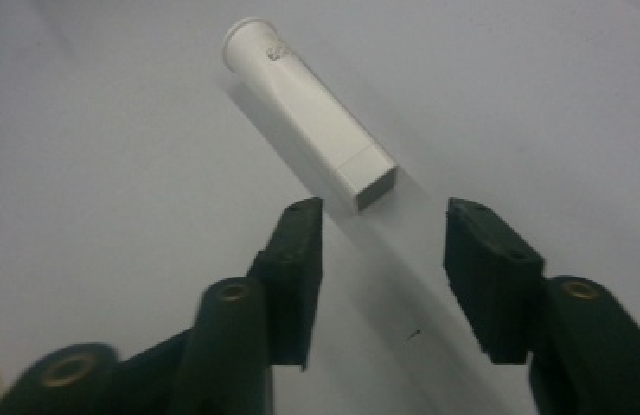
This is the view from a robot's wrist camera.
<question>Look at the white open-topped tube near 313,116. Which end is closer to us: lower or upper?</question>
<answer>the lower end</answer>
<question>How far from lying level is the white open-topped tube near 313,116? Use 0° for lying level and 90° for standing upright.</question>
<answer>4°</answer>
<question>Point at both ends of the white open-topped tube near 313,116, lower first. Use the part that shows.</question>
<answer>385,193 and 232,28</answer>
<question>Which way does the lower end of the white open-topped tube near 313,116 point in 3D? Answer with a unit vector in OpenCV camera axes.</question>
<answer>(0.61, 0.72, -0.33)</answer>
